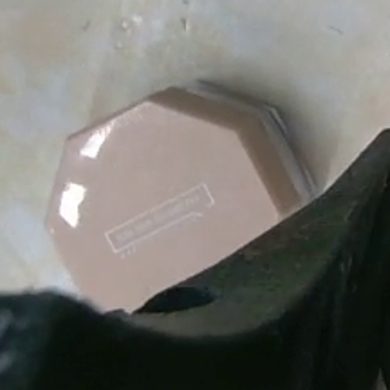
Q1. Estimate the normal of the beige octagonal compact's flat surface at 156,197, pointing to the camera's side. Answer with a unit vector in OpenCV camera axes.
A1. [-0.44, 0.25, -0.86]

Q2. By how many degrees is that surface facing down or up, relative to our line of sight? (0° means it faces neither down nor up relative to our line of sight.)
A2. down by 17°

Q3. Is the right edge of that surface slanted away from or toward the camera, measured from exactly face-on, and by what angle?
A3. toward by 30°

